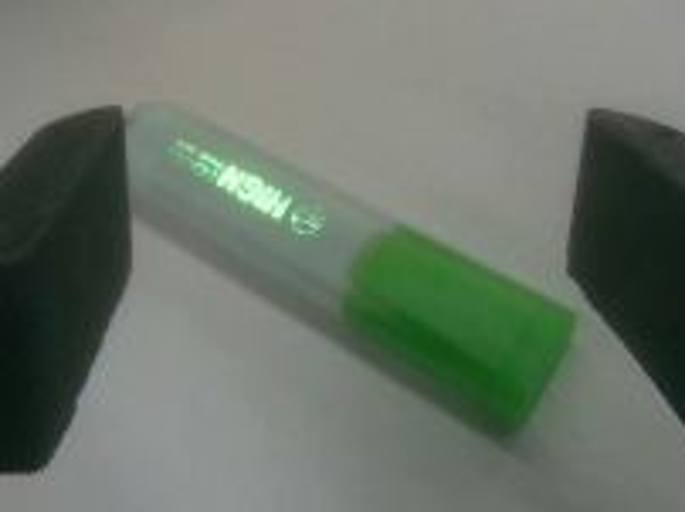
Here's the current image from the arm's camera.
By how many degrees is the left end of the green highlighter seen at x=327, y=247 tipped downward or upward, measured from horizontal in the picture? 30° up.
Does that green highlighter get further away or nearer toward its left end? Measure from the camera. Further away.
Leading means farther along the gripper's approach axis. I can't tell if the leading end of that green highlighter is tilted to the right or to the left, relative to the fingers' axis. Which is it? Left.
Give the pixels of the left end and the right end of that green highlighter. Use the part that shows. x=122, y=128 and x=551, y=377
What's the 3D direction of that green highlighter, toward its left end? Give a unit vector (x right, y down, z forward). [-0.79, -0.44, 0.43]
